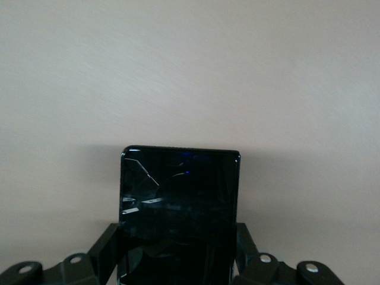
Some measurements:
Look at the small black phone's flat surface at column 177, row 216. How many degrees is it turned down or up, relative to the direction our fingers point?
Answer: 6 deg up
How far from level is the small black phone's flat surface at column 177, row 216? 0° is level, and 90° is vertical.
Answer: 9 deg
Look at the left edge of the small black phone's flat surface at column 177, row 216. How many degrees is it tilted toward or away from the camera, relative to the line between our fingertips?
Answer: 1 deg away
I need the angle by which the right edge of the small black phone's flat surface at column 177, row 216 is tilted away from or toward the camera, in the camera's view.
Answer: 4 deg toward
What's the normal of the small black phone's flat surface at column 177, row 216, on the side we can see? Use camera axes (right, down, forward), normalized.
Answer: x=-0.02, y=-0.03, z=-1.00
